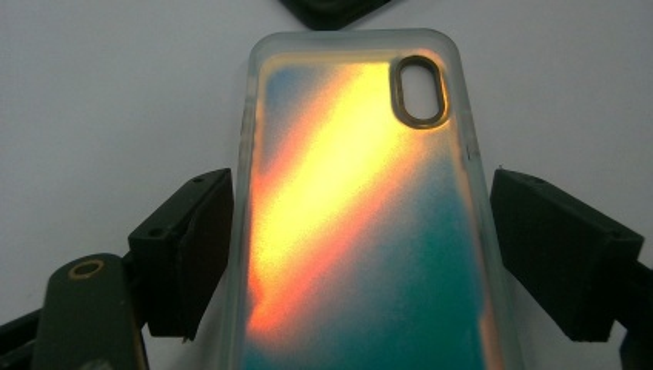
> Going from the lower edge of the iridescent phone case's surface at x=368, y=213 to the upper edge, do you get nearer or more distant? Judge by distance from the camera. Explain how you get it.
Normal (right, down, forward): (0.00, -0.39, -0.92)
Result: more distant
